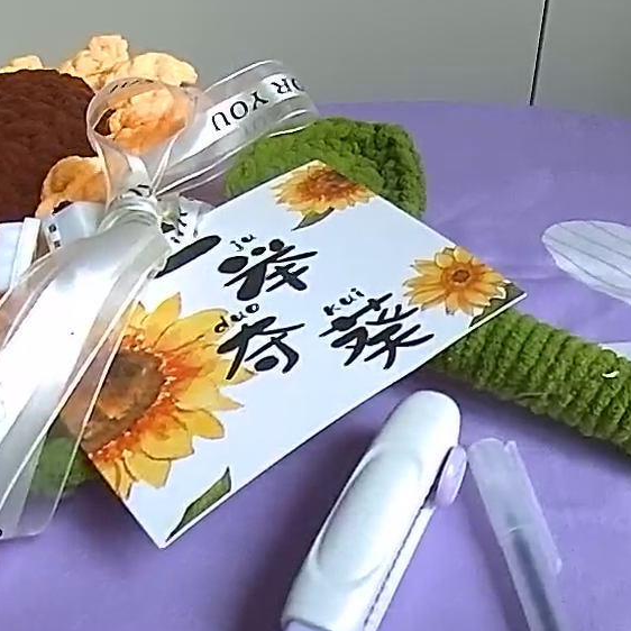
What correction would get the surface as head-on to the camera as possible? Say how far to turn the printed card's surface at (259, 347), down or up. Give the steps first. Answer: Normal (right, down, forward): (-0.07, -0.70, -0.71)
Result: turn it down by 42 deg
